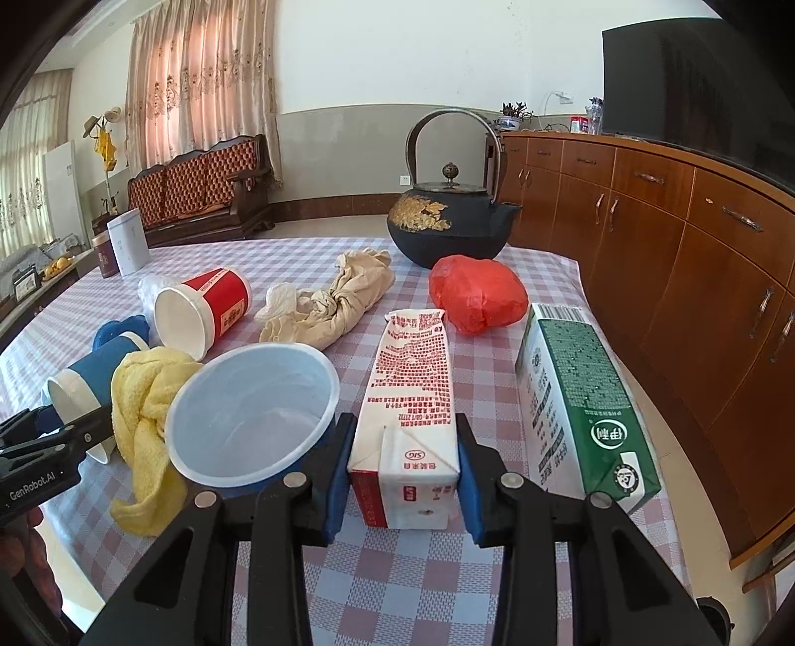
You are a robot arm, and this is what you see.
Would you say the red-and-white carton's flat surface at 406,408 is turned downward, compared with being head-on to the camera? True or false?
False.
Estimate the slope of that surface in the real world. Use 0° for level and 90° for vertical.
4 deg.
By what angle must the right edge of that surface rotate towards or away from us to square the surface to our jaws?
Turn it 4 deg away from us.
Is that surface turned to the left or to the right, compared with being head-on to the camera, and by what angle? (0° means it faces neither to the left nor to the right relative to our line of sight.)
4 deg left.
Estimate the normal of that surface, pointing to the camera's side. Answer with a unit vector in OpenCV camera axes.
x=-0.07, y=-0.86, z=-0.50
